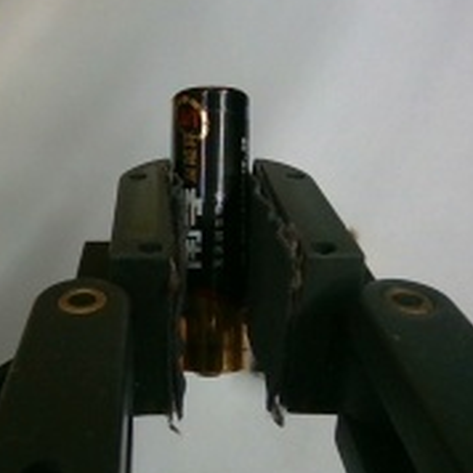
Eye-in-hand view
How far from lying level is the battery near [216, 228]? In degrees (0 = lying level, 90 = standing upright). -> 10°
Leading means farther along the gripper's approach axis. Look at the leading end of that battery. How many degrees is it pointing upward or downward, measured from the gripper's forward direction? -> 61° upward
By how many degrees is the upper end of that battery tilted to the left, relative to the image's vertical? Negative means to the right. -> 3
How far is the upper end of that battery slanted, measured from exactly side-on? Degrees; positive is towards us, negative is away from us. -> -8
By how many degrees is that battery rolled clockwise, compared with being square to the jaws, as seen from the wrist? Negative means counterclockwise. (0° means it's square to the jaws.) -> -2
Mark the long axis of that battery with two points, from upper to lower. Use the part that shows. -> [209, 87] and [223, 373]
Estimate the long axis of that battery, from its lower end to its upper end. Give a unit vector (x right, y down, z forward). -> [-0.05, -0.99, 0.11]
